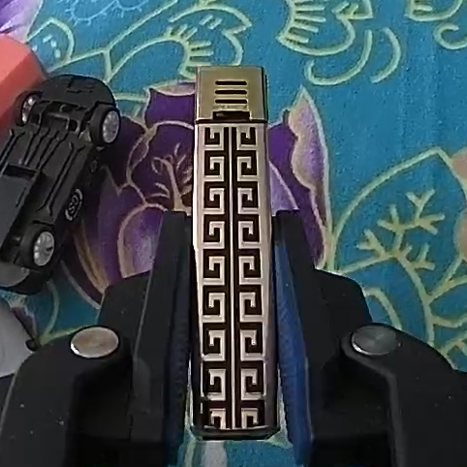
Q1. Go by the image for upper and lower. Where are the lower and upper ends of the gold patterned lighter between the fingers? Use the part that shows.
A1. 238,439 and 230,66

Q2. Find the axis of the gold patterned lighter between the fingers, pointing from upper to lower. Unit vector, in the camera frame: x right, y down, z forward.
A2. [0.02, 0.94, -0.35]

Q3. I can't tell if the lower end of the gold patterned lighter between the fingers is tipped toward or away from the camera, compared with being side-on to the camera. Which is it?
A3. toward the camera

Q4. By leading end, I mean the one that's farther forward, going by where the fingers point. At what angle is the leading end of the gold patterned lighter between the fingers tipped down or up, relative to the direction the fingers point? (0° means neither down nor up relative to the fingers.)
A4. up by 39°

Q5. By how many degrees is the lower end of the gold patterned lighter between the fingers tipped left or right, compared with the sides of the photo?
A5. right by 1°

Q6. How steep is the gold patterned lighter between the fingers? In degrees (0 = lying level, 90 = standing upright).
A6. 3°

